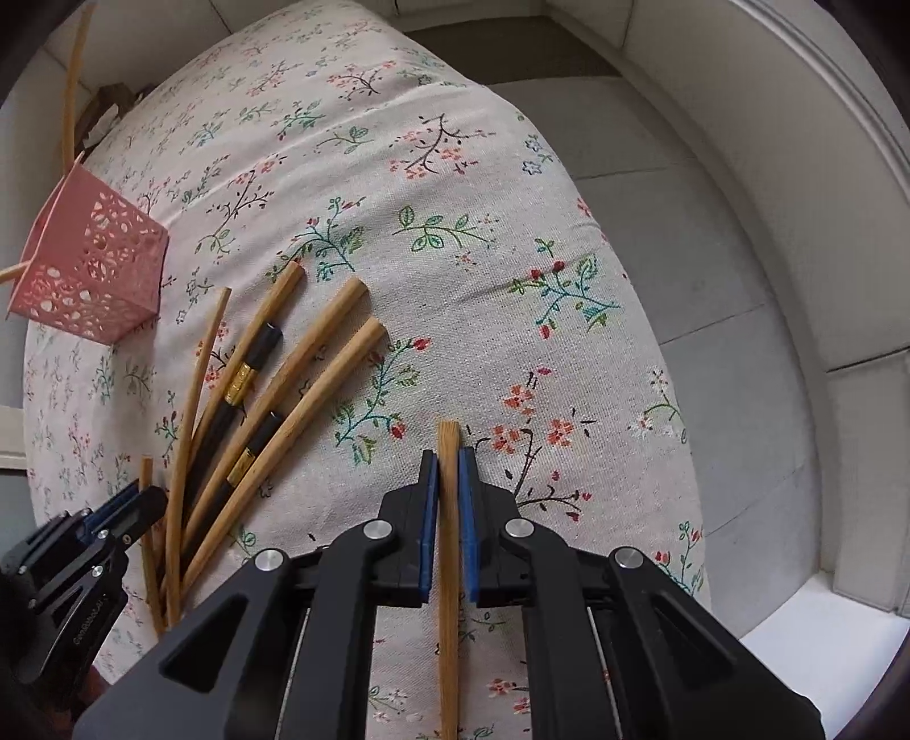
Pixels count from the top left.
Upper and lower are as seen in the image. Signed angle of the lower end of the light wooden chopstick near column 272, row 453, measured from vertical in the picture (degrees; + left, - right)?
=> 36
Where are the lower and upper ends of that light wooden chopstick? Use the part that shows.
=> column 182, row 590 and column 379, row 322
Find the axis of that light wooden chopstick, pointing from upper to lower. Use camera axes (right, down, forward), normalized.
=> [-0.65, 0.75, -0.08]
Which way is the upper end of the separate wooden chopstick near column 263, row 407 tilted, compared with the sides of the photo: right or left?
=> Right.
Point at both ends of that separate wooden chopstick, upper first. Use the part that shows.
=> column 362, row 282 and column 182, row 540
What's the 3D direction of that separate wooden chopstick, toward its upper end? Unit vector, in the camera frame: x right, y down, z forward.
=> [0.63, -0.77, 0.09]
